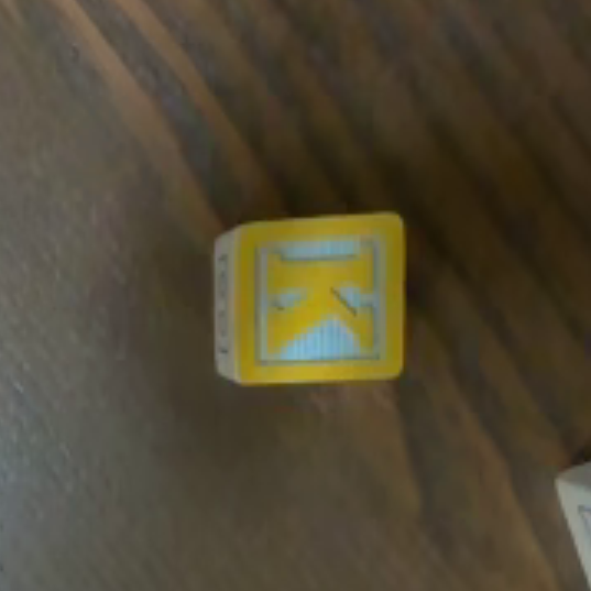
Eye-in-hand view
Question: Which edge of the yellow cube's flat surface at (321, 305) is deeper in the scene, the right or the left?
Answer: the right edge

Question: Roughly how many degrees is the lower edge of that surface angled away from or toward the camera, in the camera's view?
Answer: 0 degrees

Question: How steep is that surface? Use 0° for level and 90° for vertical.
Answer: 1 degree

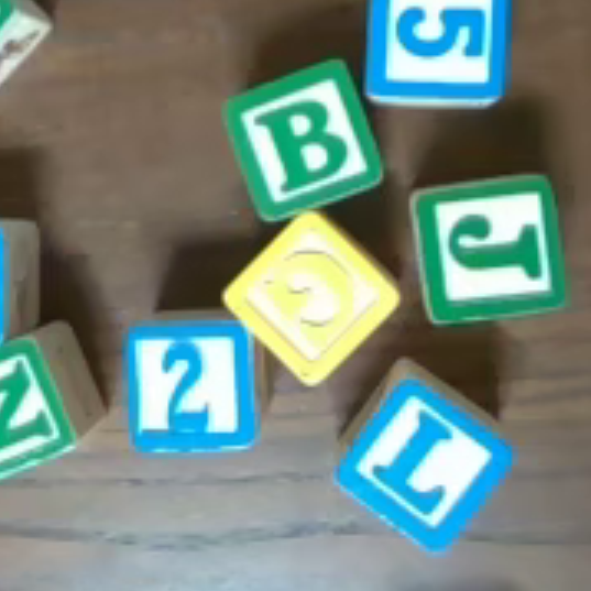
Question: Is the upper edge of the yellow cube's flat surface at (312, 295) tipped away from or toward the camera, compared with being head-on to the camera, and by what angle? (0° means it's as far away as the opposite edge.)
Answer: 7 degrees toward the camera

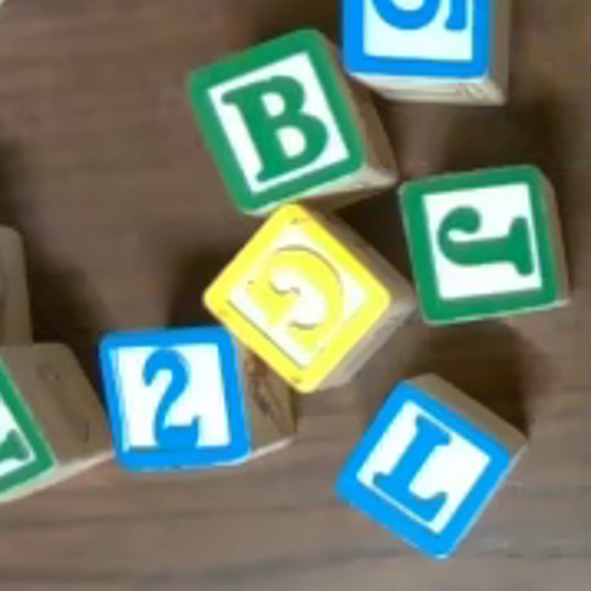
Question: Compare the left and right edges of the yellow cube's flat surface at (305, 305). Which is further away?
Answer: the left edge

